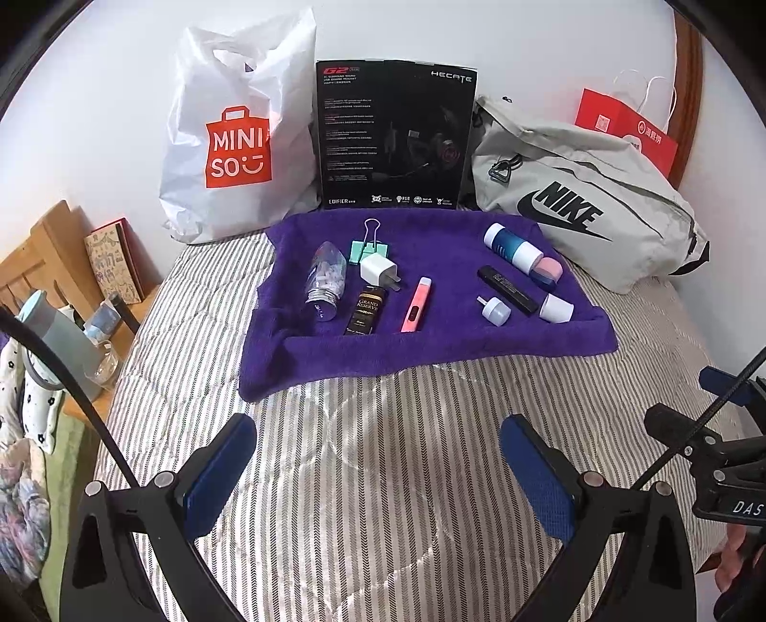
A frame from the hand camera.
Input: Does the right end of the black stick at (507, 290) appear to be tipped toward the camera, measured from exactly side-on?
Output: Yes.
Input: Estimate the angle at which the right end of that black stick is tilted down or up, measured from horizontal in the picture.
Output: 39° down.
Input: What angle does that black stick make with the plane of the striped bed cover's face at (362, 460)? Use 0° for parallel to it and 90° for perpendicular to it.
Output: 2°.
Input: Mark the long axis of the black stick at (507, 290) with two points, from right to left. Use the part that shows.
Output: (535, 313) and (479, 267)
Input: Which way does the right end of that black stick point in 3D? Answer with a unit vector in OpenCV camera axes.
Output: [0.61, 0.62, -0.50]
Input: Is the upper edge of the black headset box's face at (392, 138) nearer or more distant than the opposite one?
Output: Nearer.
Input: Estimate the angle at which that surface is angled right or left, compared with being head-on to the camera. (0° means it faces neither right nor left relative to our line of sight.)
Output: 6° right.
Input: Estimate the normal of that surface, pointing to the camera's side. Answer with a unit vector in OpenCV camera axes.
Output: [0.07, 0.72, -0.69]
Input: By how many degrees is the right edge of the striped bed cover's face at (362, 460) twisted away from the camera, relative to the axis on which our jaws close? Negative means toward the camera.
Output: 0
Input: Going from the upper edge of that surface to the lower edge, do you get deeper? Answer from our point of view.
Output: No.
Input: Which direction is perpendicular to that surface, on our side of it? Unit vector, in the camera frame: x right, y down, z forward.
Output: [0.03, -0.68, -0.73]
